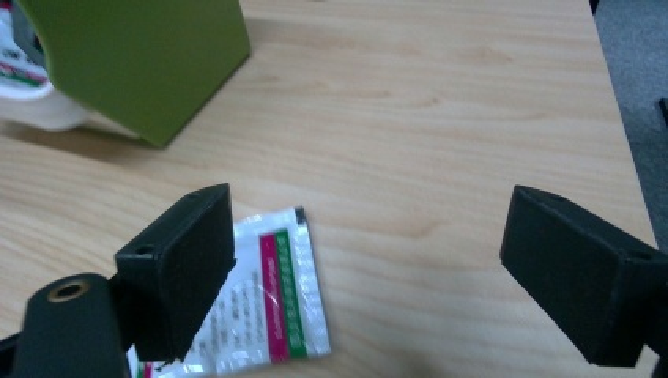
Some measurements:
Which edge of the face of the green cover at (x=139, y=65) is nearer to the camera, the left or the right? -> Left
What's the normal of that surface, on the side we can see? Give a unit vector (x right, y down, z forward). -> (0.94, 0.21, -0.28)
